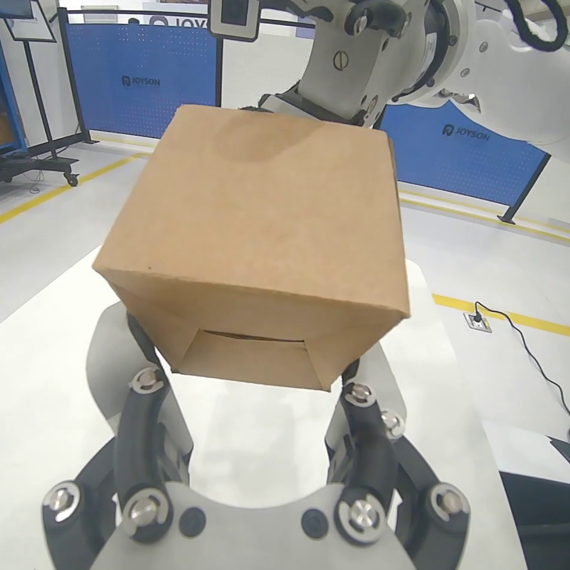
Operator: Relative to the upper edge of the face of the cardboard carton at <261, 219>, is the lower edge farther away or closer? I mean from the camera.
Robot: closer
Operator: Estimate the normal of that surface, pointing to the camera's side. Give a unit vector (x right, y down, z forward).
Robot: (0.12, -0.55, -0.83)
